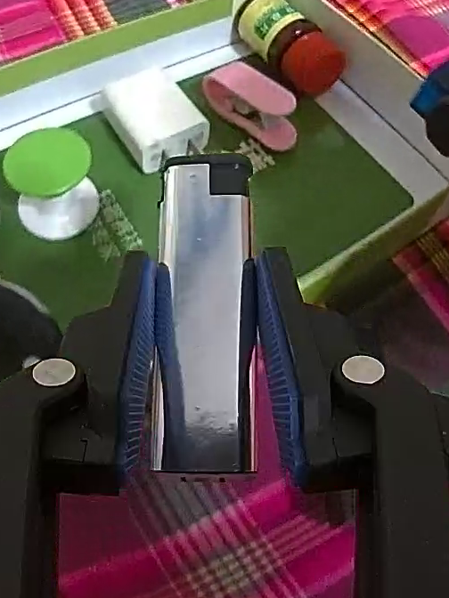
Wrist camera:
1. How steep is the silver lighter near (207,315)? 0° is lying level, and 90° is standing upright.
7°
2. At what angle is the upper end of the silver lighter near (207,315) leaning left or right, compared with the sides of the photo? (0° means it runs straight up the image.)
1° right
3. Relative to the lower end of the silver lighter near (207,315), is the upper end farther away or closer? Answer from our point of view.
Farther away
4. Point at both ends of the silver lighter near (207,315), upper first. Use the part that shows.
(209,154) and (205,474)
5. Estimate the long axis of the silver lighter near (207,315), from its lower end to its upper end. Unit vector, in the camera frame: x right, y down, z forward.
(0.00, -0.95, 0.31)
